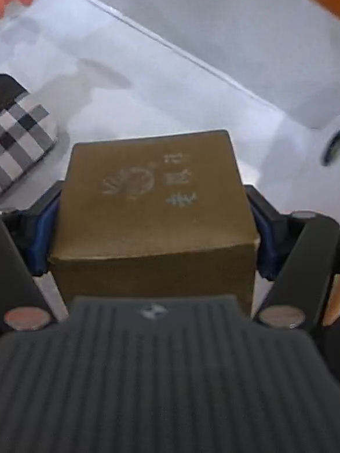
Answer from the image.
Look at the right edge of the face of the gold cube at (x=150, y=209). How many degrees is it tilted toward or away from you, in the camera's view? Toward by 8°
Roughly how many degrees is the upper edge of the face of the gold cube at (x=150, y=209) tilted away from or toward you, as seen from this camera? Away by 41°
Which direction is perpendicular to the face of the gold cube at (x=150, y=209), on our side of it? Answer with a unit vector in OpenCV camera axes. (-0.07, -0.63, -0.77)
